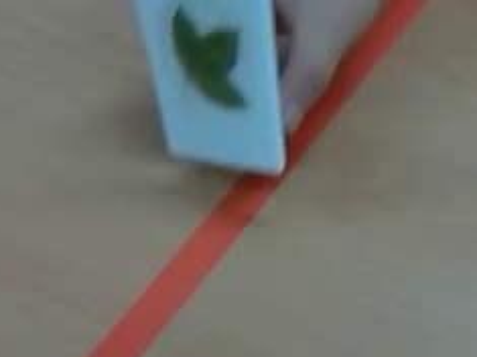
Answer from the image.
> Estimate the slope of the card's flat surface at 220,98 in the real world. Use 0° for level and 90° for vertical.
82°
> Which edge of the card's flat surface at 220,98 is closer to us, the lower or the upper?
upper
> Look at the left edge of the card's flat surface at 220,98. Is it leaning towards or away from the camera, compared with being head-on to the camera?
away
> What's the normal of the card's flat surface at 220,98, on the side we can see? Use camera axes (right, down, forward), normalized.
[-0.34, 0.55, -0.76]
